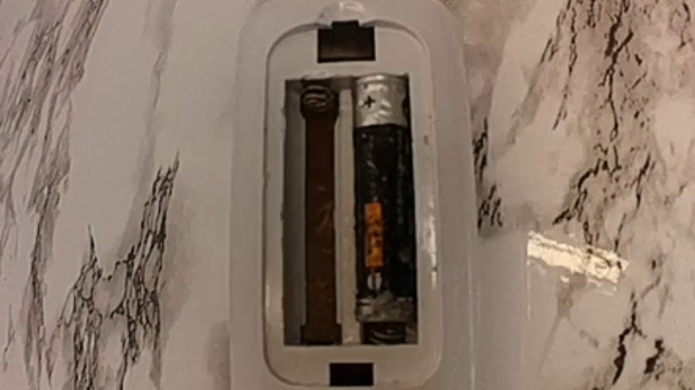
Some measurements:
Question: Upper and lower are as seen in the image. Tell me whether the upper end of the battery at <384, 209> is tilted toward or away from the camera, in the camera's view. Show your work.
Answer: Ends: upper <382, 74>; lower <384, 343>
Axis, lower to upper (right, down, forward): (0.00, -0.98, 0.18)
Result: Away from the camera

